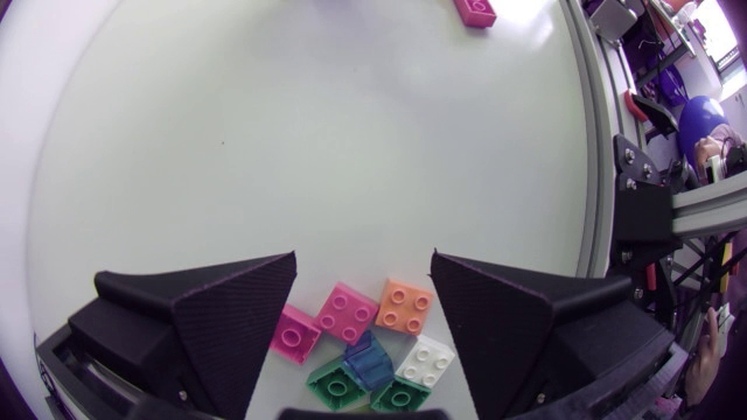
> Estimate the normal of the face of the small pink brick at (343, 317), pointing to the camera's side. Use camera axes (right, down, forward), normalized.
[0.05, -0.13, -0.99]
